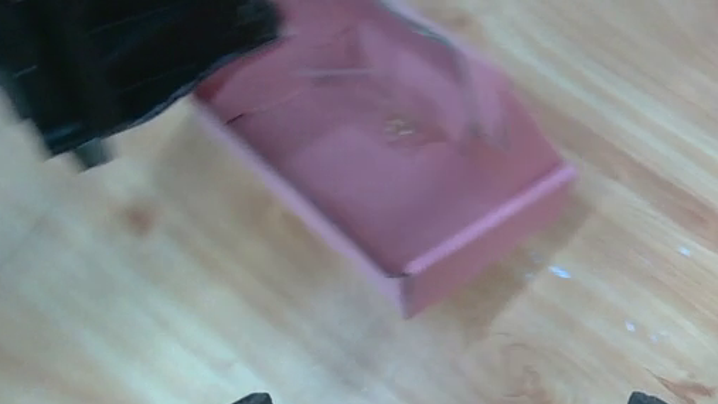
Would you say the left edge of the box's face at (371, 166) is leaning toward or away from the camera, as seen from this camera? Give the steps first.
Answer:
Normal (right, down, forward): x=-0.24, y=-0.28, z=-0.93
Result: Away from the camera
